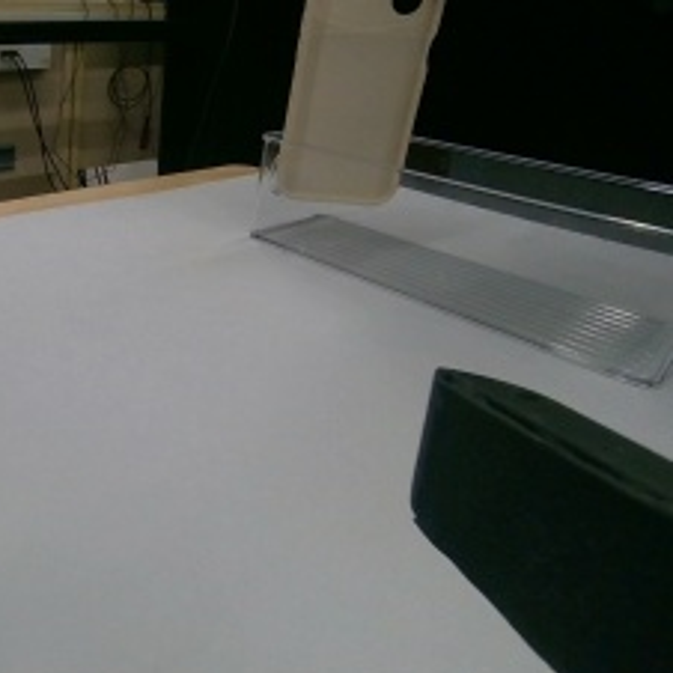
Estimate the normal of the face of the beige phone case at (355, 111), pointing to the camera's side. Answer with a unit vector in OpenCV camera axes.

(0.12, 0.28, -0.95)

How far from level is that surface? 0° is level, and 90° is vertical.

79 degrees

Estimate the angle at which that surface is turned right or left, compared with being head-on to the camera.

8 degrees right

